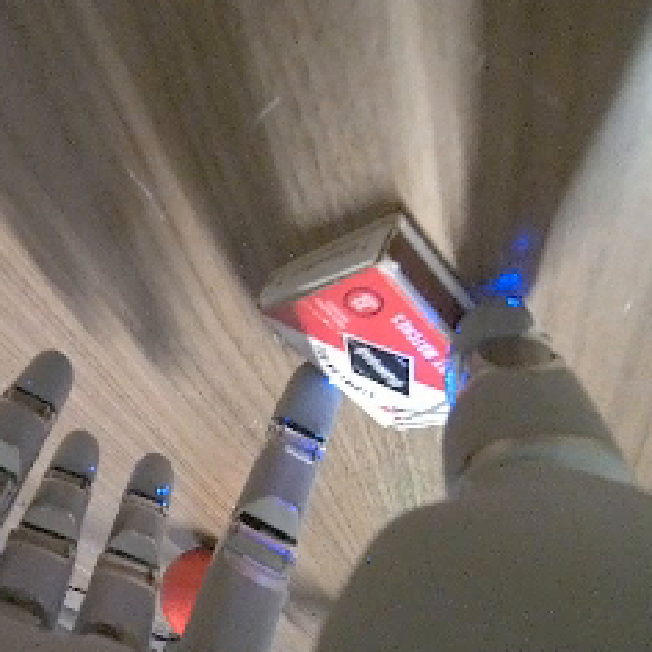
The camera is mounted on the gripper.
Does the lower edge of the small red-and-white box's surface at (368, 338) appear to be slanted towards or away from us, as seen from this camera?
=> Away
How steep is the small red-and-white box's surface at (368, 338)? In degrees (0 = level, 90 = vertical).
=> 10 degrees
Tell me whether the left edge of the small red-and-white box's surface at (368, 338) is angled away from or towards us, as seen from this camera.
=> Away
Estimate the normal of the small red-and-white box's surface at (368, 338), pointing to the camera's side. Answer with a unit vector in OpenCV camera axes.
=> [-0.37, 0.71, -0.60]
